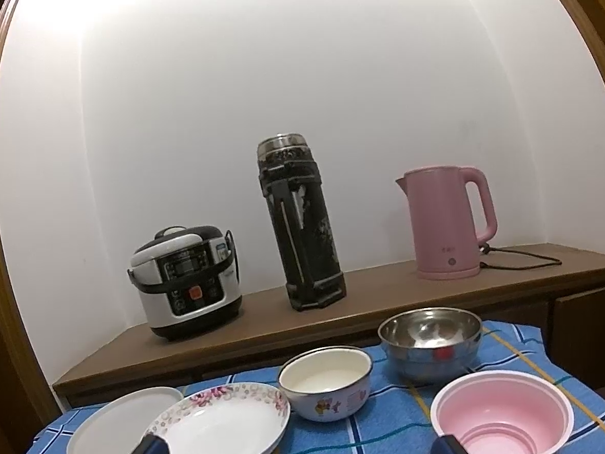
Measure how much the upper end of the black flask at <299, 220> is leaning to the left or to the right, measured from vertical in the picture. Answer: 12 degrees left
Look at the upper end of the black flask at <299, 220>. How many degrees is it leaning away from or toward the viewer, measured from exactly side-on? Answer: 3 degrees away
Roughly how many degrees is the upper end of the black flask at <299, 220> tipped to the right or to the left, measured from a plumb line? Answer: 1 degree right
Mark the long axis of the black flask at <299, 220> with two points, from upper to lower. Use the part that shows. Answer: <279, 134> and <317, 308>
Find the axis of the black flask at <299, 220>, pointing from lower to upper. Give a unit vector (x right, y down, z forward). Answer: x=-0.20, y=-0.98, z=0.03
